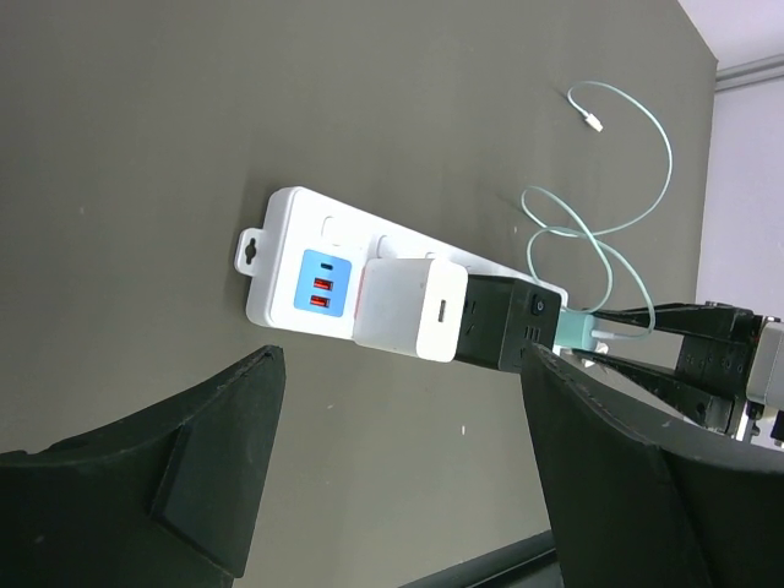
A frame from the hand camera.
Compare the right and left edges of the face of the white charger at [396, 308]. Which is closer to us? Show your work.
Normal (right, down, forward): [-0.73, -0.18, -0.66]
Result: the right edge
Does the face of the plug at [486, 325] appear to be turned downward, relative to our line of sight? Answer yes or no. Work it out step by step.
Normal (right, down, forward): [-0.71, -0.17, -0.68]
Result: no
